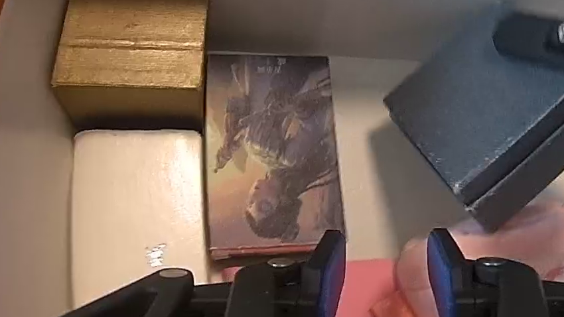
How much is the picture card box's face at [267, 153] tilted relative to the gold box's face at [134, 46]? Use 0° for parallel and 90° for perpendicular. 4 degrees
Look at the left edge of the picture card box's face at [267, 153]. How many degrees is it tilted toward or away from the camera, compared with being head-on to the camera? 5 degrees toward
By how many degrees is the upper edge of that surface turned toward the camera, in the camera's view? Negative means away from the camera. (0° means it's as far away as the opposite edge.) -18
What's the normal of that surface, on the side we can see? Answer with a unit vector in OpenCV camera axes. x=0.12, y=-0.29, z=-0.95
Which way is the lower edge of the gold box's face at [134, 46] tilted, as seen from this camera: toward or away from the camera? toward
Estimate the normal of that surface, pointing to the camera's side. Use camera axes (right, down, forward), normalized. x=0.17, y=-0.25, z=-0.95
